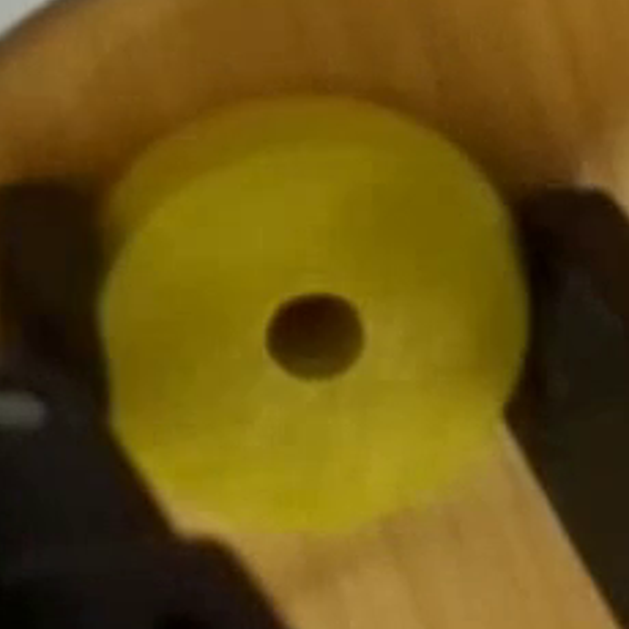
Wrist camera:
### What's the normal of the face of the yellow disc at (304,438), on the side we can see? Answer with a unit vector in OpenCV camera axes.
x=0.24, y=0.37, z=-0.90

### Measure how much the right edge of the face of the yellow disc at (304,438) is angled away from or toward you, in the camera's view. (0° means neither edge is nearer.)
Away from me by 15 degrees

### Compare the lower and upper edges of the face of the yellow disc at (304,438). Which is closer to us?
The upper edge

